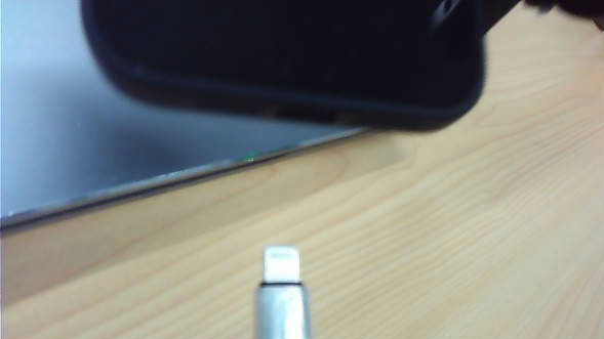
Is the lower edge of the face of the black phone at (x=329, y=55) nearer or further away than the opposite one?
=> Nearer
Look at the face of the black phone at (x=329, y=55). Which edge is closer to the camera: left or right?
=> The left edge
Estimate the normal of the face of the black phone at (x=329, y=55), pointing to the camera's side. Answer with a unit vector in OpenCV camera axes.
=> (0.28, -0.29, -0.92)
